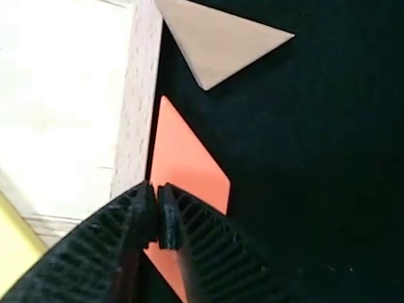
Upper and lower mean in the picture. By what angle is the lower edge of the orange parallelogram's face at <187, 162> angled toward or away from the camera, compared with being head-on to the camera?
2° away from the camera
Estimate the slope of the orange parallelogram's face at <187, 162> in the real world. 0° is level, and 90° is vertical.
1°
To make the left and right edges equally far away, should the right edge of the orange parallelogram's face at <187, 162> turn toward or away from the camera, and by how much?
Turn it 1° toward the camera
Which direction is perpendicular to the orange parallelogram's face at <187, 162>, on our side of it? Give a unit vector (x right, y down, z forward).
(0.05, 0.00, -1.00)
